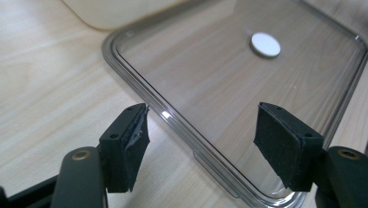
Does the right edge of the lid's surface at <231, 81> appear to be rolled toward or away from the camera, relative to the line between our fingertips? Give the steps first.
Normal (right, down, forward): (0.21, -0.47, -0.86)
Line between the fingertips: (1.00, 0.00, 0.00)
Result: away
